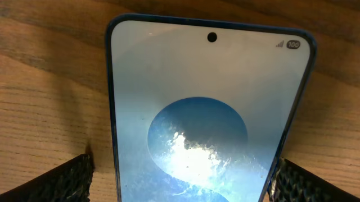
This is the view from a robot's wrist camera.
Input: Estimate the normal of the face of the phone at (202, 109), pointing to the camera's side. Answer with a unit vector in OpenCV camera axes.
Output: x=-0.01, y=0.38, z=-0.93
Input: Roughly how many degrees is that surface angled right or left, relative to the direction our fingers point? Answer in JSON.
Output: {"direction": "none", "degrees": 0}
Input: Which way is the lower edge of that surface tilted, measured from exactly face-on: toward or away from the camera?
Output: away
